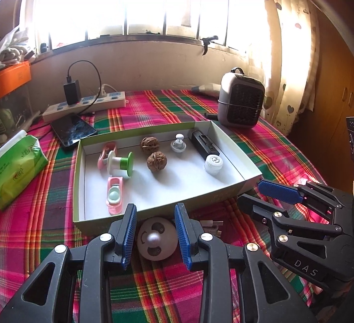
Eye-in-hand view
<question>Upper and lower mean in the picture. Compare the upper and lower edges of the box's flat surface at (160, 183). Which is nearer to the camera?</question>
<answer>The lower edge</answer>
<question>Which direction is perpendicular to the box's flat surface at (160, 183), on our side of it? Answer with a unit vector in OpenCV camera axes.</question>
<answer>x=0.13, y=-0.72, z=-0.68</answer>
